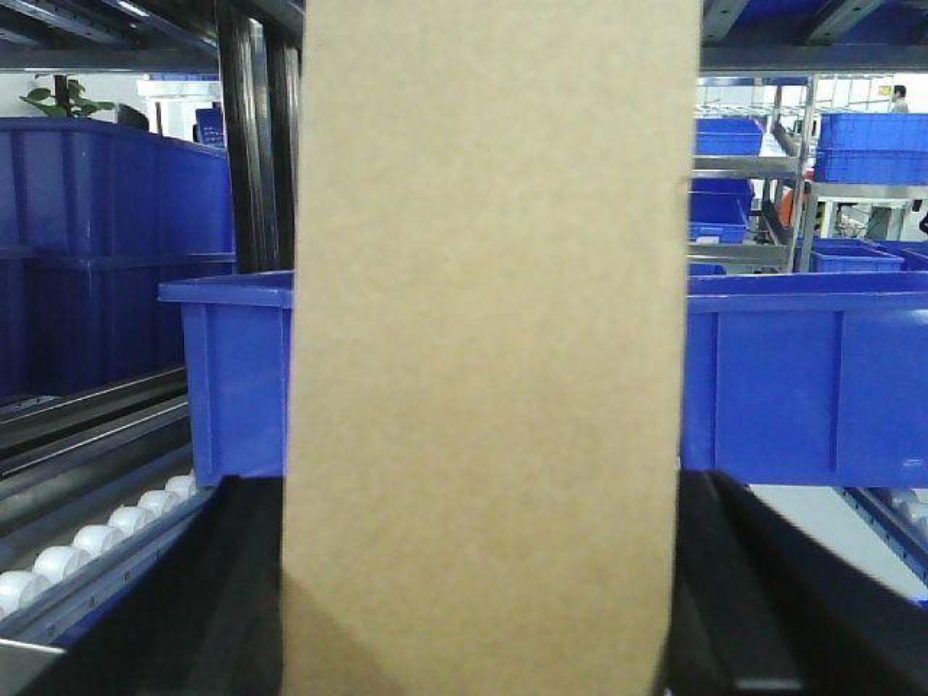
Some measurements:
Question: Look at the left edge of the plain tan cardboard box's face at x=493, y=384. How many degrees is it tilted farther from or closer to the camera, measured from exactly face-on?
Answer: 1 degree farther from the camera

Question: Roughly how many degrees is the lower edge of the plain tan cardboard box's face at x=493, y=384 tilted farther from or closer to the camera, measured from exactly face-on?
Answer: 8 degrees farther from the camera

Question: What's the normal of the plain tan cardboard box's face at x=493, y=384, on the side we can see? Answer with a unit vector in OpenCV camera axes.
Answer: (-0.06, 0.08, -0.99)

